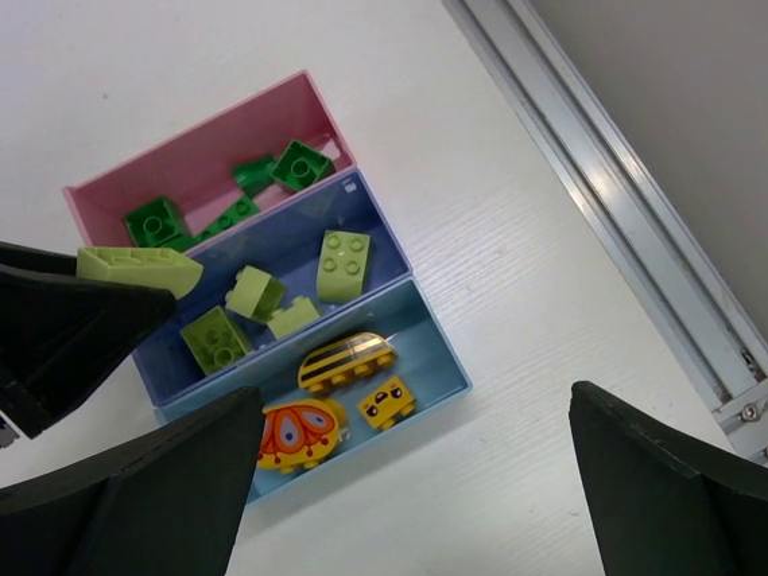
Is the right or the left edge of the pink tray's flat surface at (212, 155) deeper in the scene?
Right.
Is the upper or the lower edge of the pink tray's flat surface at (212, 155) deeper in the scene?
Lower.
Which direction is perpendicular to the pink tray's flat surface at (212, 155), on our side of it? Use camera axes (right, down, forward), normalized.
(0.43, 0.86, -0.27)
